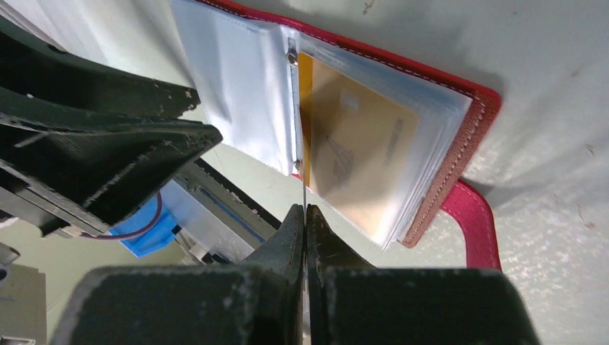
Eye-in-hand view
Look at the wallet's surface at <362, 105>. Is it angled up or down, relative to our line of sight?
down
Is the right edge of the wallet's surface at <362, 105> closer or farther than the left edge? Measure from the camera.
closer
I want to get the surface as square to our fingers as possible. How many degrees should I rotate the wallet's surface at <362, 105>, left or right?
turn it right by 38°
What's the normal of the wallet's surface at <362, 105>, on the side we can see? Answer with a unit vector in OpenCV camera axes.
(-0.62, 0.59, -0.51)
